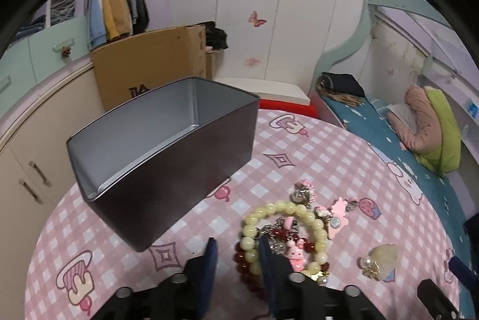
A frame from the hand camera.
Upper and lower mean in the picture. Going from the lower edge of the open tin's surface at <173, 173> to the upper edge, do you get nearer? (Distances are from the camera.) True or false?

true

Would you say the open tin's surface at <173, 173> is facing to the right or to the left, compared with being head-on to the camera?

right

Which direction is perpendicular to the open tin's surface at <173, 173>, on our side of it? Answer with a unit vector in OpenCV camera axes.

[0.77, 0.47, -0.44]

